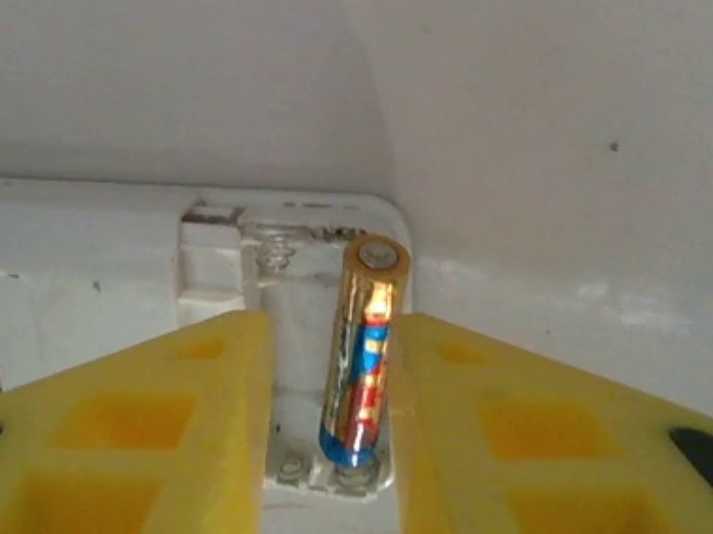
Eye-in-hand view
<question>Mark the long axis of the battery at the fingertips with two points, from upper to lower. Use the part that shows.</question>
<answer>x=380, y=236 and x=343, y=466</answer>
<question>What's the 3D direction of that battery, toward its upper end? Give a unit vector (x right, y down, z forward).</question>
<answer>[0.14, -0.87, -0.48]</answer>
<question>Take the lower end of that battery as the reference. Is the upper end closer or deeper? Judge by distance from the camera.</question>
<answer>Closer</answer>
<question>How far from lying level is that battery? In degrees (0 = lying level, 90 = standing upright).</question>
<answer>2°</answer>
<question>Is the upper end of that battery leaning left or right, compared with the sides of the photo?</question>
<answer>Right</answer>
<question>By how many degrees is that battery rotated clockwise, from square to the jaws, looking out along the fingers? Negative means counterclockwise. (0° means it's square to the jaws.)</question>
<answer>7</answer>
